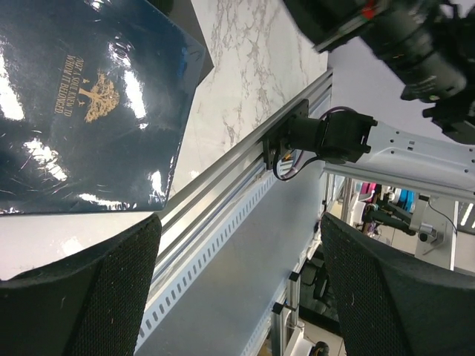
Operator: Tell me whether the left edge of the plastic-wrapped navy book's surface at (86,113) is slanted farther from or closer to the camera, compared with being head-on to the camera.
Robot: Closer to the camera
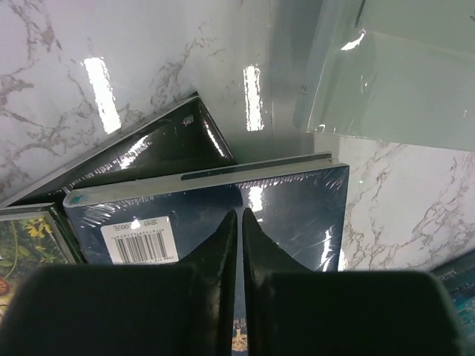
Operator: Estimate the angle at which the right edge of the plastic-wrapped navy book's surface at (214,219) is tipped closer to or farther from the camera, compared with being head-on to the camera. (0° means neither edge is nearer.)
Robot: Farther from the camera by 7 degrees
